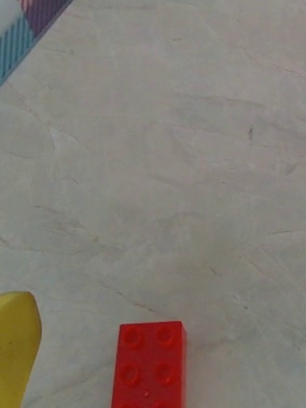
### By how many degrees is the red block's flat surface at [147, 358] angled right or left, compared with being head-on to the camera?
left by 7°

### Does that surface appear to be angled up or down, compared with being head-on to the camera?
up

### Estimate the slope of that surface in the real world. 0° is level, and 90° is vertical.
5°

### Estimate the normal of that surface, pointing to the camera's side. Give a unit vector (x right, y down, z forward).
x=-0.10, y=-0.57, z=-0.81

